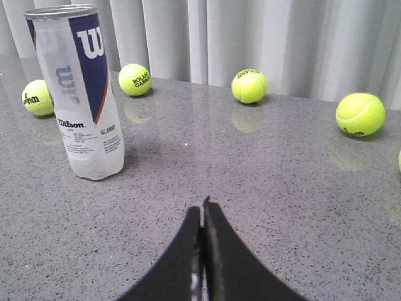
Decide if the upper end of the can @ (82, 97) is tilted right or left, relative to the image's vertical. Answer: left
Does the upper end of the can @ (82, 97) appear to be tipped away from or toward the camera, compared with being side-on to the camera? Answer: toward the camera
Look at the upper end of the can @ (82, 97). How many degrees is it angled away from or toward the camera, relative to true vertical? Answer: 7 degrees toward the camera
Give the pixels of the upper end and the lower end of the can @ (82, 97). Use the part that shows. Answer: (59, 5) and (103, 178)
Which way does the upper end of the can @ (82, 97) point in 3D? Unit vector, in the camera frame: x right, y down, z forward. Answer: [0.00, -0.79, -0.62]
